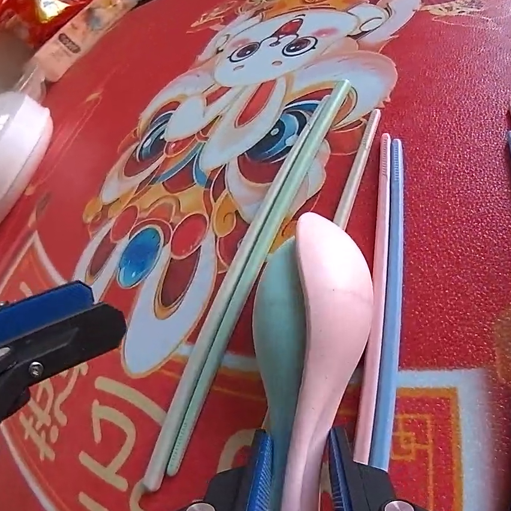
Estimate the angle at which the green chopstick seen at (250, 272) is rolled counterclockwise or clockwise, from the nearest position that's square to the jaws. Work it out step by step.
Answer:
Ends: upper (345, 79); lower (170, 474)
Axis, lower to upper (right, down, forward): [0.39, -0.88, 0.29]
Fingers: [0.11, 0.01, 0.99]
Result: clockwise by 23°
